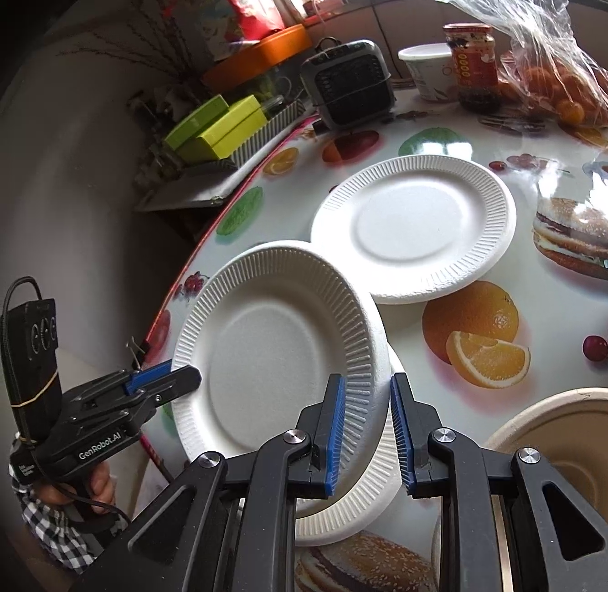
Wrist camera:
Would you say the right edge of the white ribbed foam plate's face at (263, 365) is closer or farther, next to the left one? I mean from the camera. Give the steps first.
Normal (right, down, forward): [-0.50, -0.34, -0.79]
Result: Closer
